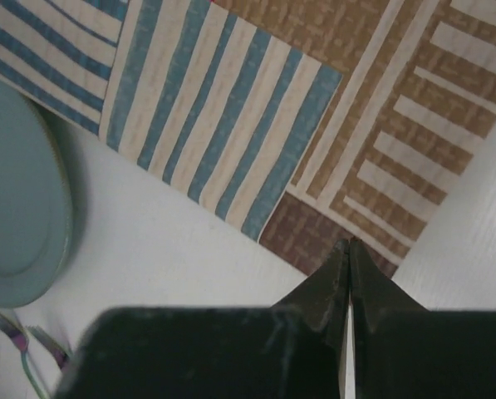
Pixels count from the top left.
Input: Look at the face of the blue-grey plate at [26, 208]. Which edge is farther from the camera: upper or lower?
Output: Lower.
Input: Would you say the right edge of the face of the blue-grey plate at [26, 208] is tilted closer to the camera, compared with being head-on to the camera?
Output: Yes.
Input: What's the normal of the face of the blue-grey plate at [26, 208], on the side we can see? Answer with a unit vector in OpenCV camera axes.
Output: [-0.52, 0.15, -0.84]
